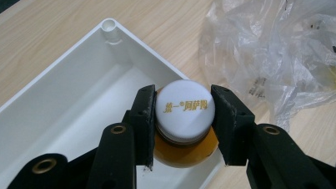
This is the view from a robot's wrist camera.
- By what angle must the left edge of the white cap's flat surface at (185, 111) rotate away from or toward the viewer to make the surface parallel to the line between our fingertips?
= 0 degrees
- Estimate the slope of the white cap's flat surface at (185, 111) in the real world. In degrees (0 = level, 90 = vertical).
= 7 degrees
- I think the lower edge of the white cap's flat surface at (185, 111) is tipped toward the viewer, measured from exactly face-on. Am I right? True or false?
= true
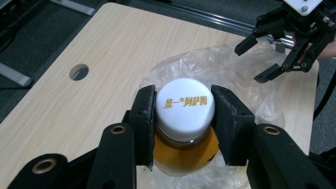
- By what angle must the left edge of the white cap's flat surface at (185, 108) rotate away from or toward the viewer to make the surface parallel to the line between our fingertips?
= 0 degrees
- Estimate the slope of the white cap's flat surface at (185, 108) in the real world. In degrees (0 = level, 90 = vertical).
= 7 degrees
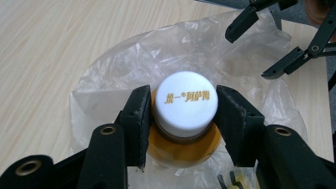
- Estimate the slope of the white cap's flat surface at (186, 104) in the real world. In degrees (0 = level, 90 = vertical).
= 5 degrees
